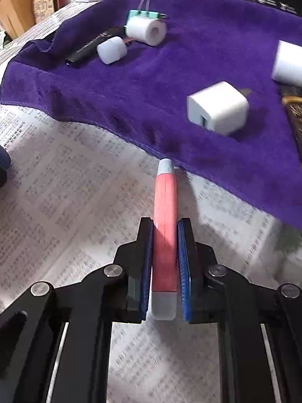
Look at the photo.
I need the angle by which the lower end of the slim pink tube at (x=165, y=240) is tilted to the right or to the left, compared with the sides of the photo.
0 deg
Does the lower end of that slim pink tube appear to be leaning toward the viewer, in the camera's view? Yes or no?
Yes
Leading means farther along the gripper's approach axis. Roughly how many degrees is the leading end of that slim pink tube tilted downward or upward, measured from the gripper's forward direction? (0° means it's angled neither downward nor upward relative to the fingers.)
Up by 38 deg
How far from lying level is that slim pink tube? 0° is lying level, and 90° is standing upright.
5 deg
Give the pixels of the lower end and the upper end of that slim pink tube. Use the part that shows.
(x=164, y=320) and (x=165, y=159)
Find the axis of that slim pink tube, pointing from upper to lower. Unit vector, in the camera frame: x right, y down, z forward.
x=-0.04, y=0.88, z=-0.48
